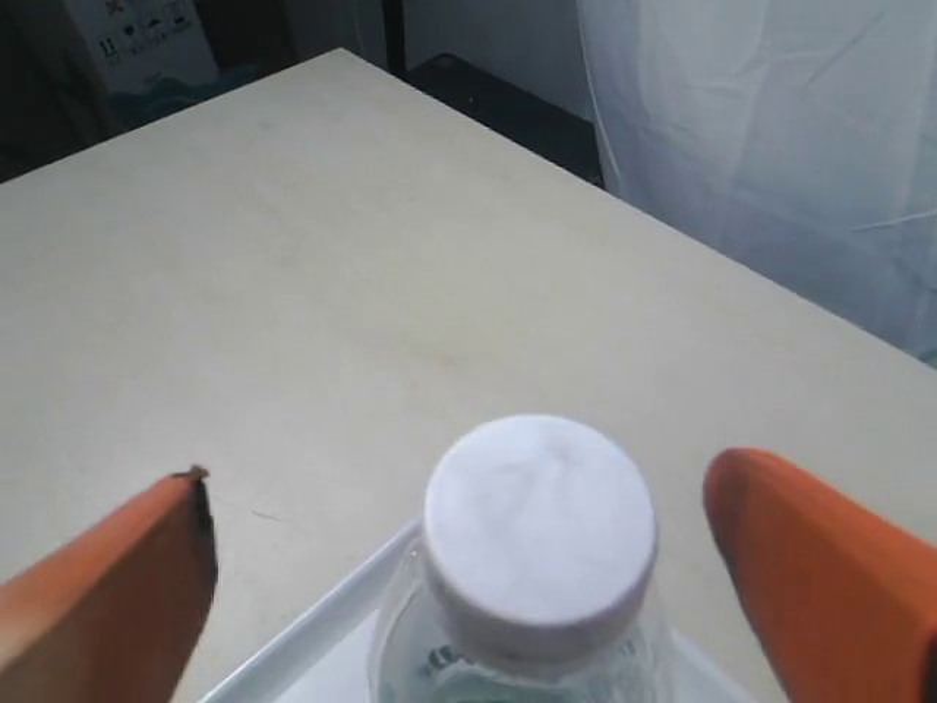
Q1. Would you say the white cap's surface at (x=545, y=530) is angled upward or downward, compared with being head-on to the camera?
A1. up

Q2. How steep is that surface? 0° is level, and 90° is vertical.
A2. 4°

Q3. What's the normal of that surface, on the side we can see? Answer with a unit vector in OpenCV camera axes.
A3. (-0.11, -0.66, -0.74)

